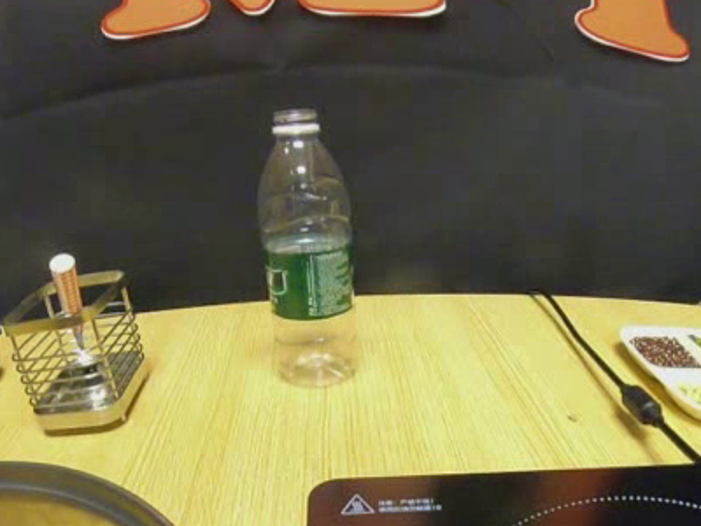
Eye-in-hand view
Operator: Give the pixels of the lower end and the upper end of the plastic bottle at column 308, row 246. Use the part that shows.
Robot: column 320, row 386 and column 295, row 109
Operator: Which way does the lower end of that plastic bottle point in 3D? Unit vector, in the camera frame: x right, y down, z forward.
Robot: x=0.05, y=0.99, z=0.16
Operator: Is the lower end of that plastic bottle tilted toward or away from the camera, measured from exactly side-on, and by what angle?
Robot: away by 8 degrees
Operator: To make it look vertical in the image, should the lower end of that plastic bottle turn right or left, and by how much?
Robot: turn it left by 5 degrees
